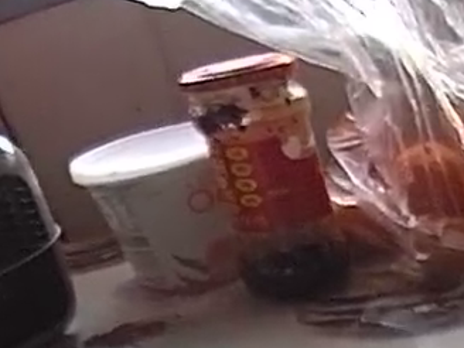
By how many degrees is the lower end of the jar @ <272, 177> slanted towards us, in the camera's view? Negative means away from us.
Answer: -15
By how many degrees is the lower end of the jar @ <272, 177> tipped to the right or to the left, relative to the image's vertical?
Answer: 16 deg right.
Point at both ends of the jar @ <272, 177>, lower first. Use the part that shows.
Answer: <304, 297> and <234, 58>
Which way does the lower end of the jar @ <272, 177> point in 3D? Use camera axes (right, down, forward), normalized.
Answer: x=0.25, y=0.94, z=0.24
